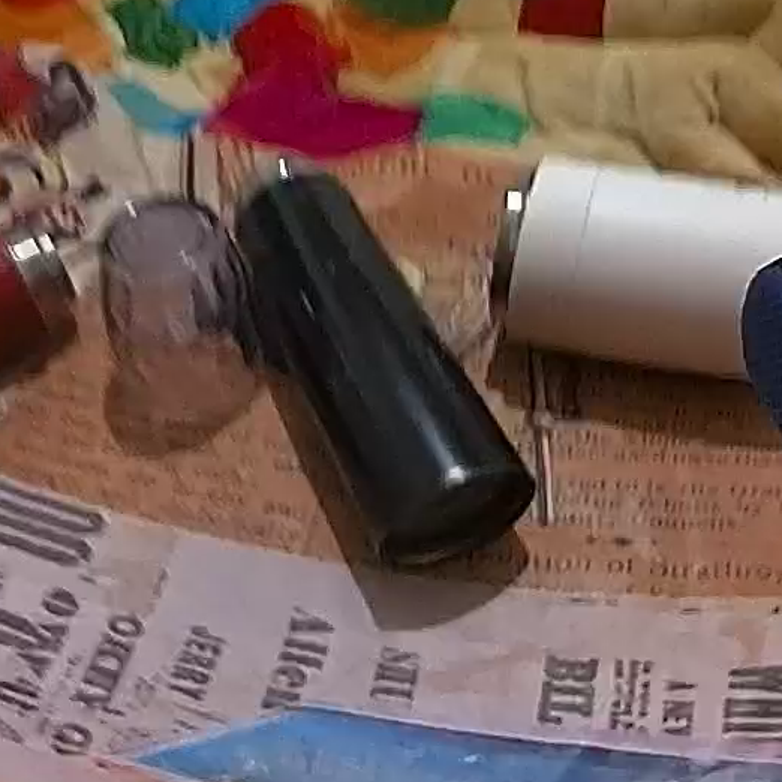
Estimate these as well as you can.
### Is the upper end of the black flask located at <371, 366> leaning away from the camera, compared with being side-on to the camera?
yes

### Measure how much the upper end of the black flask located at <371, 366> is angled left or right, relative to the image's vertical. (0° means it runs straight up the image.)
29° left

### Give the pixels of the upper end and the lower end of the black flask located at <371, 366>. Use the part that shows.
<269, 178> and <476, 550>

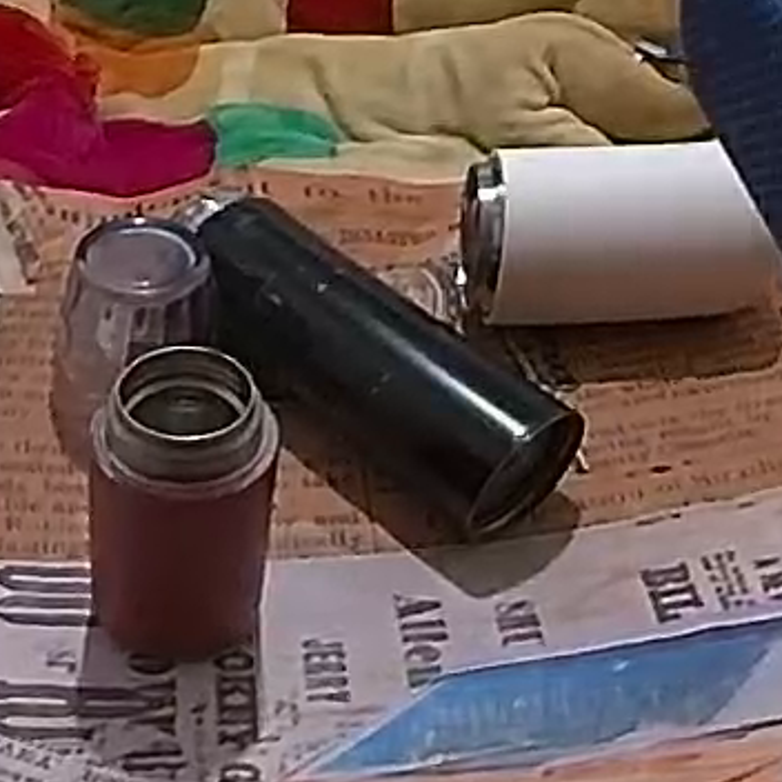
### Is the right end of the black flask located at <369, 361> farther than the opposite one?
no

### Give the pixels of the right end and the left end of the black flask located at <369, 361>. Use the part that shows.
<544, 502> and <198, 212>

